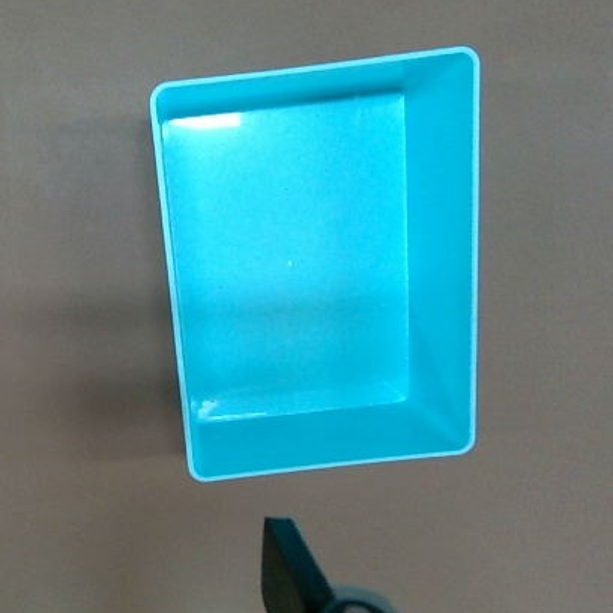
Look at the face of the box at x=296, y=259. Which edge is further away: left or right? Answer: right
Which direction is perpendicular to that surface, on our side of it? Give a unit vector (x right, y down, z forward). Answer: x=0.26, y=0.18, z=-0.95
